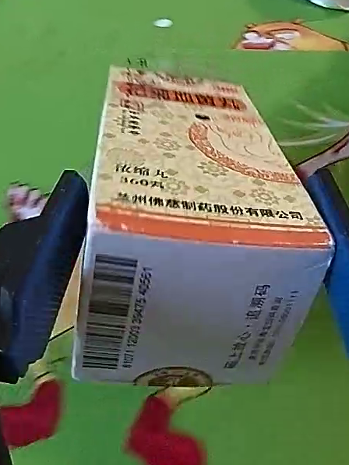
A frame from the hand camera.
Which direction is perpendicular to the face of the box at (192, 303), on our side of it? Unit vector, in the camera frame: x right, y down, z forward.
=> (0.08, 0.62, -0.78)
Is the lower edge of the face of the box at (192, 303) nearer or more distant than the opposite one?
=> More distant.
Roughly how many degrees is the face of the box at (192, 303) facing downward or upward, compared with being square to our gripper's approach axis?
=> 3° down.
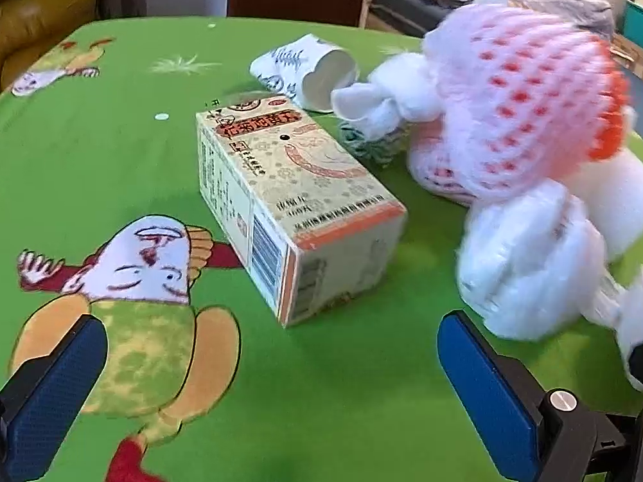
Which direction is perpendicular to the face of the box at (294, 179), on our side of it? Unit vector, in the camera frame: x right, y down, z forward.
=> (0.14, -0.66, -0.74)
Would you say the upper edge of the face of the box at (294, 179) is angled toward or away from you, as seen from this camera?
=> Away.
